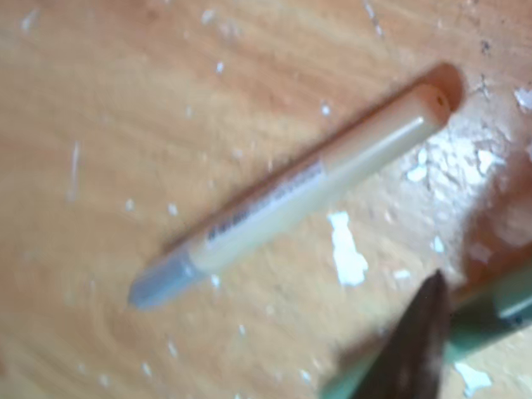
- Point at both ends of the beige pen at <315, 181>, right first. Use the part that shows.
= <444, 95> and <129, 304>
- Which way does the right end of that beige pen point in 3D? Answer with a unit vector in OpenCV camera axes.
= (0.53, -0.35, -0.77)
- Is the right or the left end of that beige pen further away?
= The left end.
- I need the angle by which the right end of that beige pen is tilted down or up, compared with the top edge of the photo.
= Up by 34°.
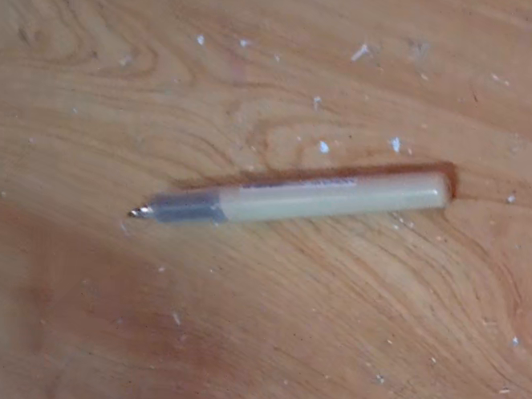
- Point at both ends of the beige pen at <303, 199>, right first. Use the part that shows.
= <450, 186> and <129, 214>
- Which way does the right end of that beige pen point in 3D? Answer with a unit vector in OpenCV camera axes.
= (0.80, -0.13, -0.58)
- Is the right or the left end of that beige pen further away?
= The left end.
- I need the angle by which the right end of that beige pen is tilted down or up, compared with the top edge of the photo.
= Up by 5°.
